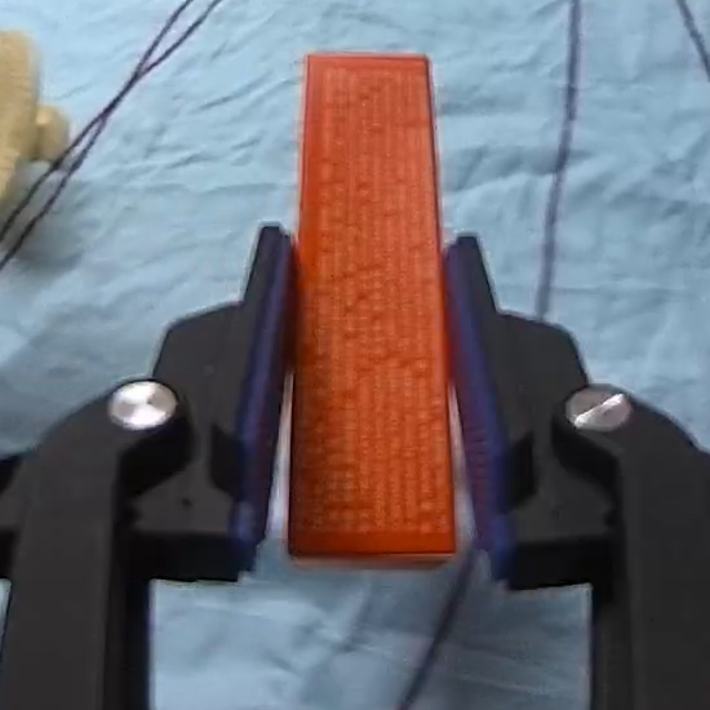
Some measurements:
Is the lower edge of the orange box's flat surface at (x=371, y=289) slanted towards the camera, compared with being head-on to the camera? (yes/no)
Yes

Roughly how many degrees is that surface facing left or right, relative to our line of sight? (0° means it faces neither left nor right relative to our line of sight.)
Right by 2 degrees

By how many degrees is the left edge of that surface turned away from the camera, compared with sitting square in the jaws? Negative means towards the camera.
-1

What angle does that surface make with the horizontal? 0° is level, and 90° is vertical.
11 degrees

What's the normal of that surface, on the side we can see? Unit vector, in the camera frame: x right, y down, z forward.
x=0.02, y=-0.38, z=-0.92

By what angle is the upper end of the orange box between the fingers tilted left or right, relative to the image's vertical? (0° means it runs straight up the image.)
Left by 2 degrees

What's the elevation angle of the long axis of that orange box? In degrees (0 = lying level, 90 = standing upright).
8 degrees

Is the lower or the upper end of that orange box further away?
Upper

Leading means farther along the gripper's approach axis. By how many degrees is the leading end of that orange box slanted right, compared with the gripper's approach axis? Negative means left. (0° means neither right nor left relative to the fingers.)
-2

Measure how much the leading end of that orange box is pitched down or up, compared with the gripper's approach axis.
Up by 32 degrees

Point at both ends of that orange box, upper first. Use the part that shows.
(x=362, y=54) and (x=377, y=564)

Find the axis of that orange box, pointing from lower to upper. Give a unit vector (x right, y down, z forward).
x=-0.02, y=-0.92, z=0.39

